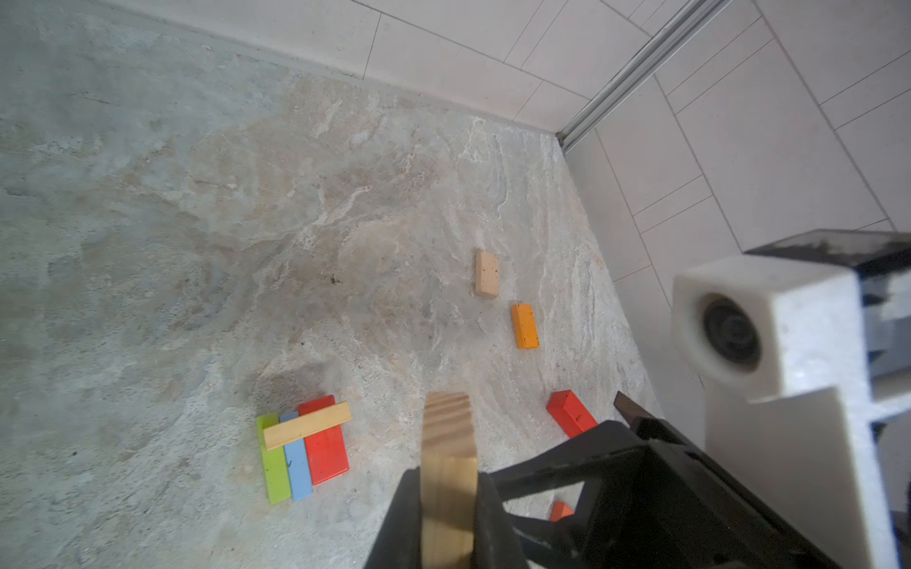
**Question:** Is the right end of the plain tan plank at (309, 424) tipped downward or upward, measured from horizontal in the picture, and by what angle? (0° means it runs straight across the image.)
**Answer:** upward by 21°

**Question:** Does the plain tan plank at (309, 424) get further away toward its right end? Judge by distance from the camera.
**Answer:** yes

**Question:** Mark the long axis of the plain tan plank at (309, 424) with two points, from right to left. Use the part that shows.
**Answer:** (349, 409) and (264, 441)

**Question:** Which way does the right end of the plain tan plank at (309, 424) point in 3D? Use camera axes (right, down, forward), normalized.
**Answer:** [0.79, -0.14, 0.60]

